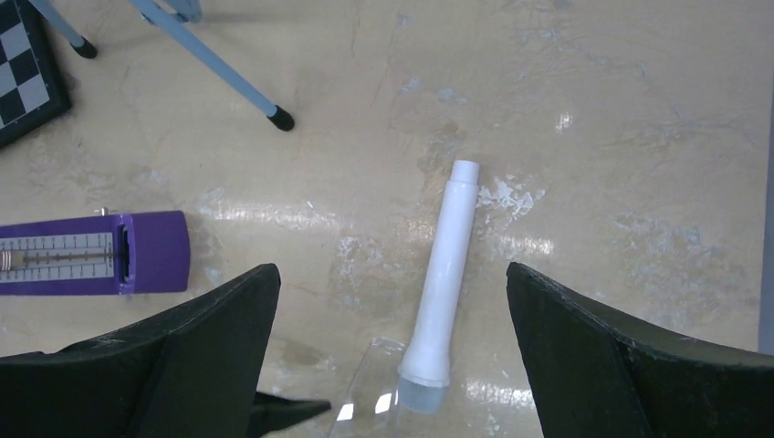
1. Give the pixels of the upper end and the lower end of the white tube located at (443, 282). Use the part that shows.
(468, 161) and (416, 411)
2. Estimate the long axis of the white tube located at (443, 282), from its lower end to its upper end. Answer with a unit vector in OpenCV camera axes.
[0.22, -0.97, 0.09]
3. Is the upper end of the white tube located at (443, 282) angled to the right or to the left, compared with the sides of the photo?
to the right
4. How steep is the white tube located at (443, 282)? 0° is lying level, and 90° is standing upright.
5 degrees
